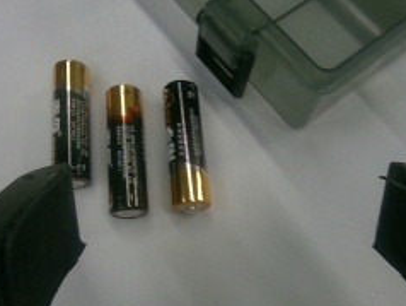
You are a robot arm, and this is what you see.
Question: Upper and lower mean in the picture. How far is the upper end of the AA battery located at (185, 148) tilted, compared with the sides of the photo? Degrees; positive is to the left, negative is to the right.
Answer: 4

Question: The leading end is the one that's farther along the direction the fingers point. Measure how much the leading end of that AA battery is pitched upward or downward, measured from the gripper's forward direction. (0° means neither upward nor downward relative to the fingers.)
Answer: up by 58 degrees

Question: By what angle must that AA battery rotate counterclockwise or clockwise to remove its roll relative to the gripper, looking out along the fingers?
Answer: turn it CW by 5 degrees

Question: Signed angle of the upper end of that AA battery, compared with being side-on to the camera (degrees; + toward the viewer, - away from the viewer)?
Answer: -22

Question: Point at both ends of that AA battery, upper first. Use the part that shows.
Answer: (180, 80) and (189, 213)

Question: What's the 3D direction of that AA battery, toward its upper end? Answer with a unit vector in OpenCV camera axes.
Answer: [-0.08, -0.94, 0.34]

